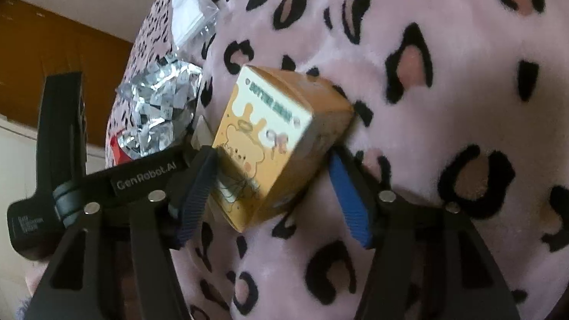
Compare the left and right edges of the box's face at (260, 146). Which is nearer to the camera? Right.
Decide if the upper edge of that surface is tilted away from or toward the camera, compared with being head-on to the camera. Toward.
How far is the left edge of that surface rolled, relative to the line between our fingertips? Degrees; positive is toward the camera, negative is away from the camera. -41
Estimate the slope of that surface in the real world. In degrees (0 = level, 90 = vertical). 12°.
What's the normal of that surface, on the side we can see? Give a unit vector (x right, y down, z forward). x=-0.61, y=0.16, z=-0.78
